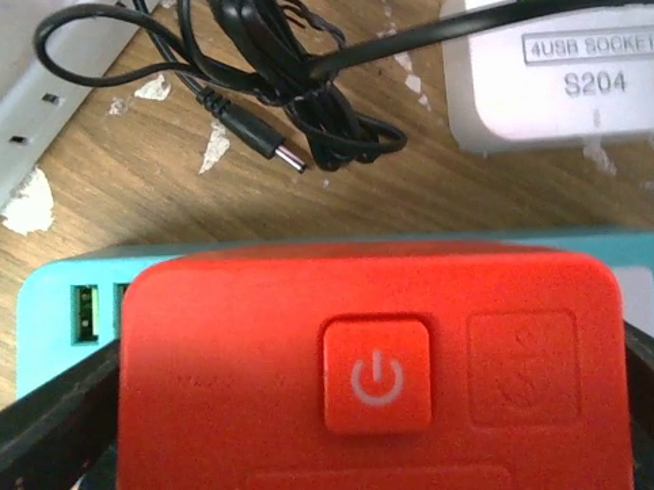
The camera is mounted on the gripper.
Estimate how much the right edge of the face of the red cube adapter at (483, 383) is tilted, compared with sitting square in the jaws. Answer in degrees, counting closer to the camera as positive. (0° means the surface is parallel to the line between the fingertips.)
-3
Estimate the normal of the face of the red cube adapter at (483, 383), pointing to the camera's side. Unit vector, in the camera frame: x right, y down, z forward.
x=-0.05, y=0.06, z=-1.00
